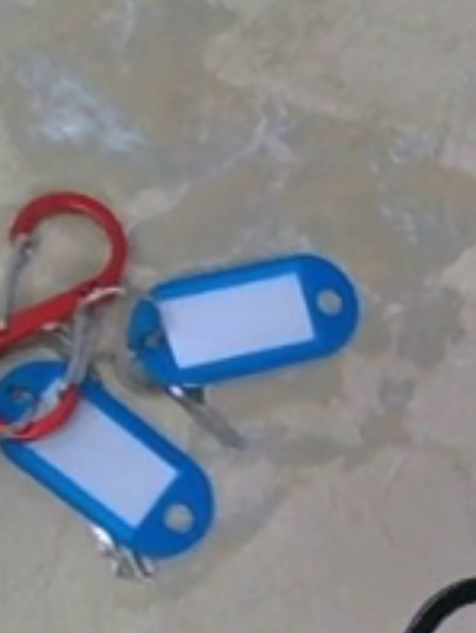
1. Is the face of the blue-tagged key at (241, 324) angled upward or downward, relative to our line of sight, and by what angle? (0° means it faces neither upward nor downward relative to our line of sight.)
up by 11 degrees
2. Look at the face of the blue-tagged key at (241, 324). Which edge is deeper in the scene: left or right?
right
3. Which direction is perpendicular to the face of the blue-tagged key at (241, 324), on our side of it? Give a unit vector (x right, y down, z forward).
[0.20, -0.20, -0.96]
